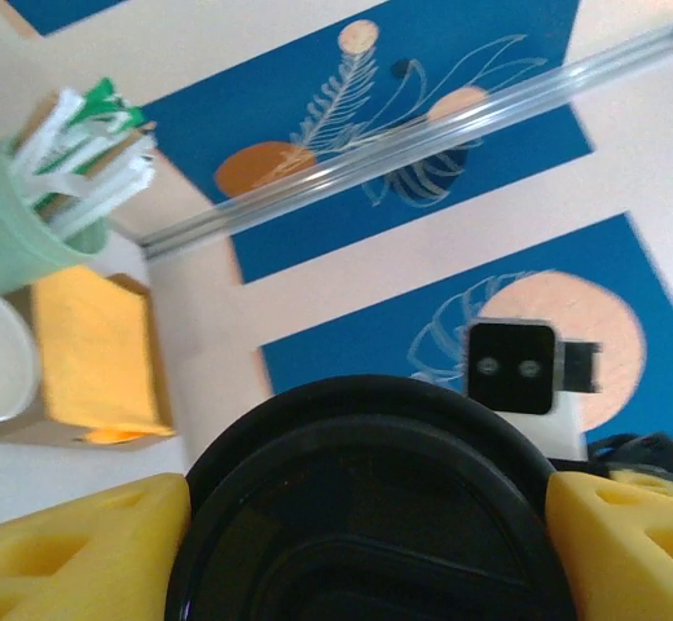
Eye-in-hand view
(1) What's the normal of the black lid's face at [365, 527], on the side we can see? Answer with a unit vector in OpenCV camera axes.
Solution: (-0.14, -0.25, -0.96)
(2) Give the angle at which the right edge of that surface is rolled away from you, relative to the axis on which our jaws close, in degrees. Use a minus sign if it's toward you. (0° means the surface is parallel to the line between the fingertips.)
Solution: -4
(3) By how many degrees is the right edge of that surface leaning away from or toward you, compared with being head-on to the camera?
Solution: toward me by 5 degrees
